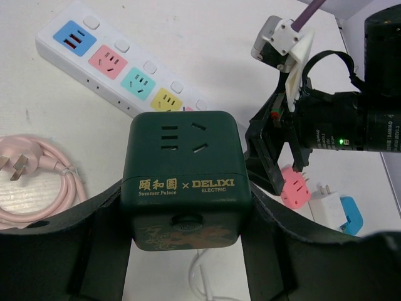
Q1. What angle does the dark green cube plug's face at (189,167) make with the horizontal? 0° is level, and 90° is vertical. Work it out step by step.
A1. Normal (right, down, forward): [0.02, -0.61, -0.79]
Up: [0.49, -0.25, -0.84]
Result: 34°

